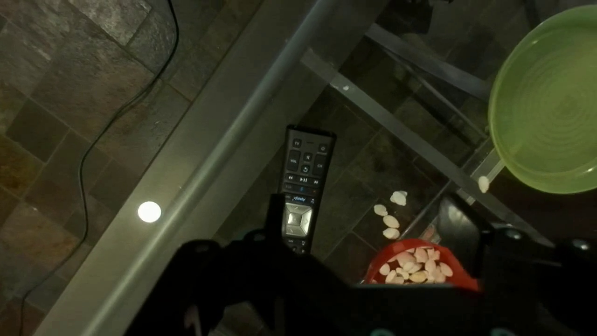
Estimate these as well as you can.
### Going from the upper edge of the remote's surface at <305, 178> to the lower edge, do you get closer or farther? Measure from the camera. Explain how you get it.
Normal (right, down, forward): (0.01, 0.21, -0.98)
Result: Farther

